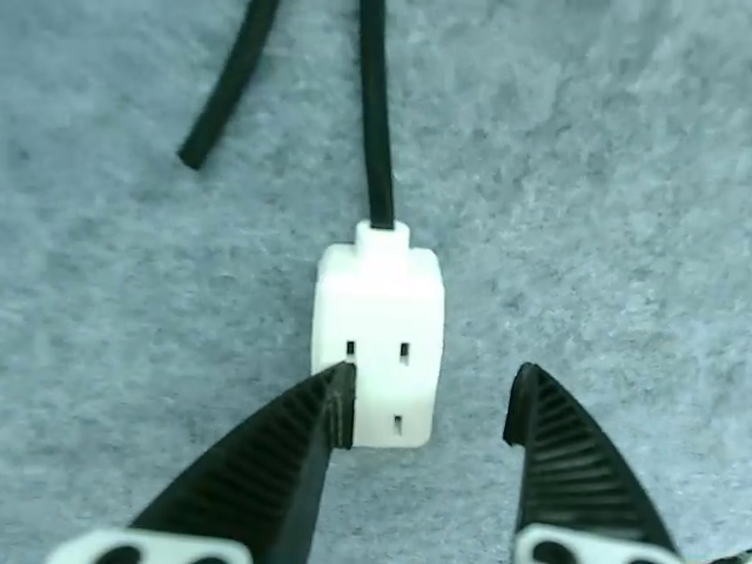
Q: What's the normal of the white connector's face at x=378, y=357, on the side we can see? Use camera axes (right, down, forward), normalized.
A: [0.03, 0.44, -0.90]
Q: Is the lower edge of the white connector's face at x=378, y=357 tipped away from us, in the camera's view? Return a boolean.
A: True
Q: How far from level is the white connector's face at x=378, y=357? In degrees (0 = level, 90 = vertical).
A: 8 degrees
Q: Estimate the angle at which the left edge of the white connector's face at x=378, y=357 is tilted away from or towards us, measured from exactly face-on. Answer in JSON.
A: {"direction": "towards", "degrees": 3}
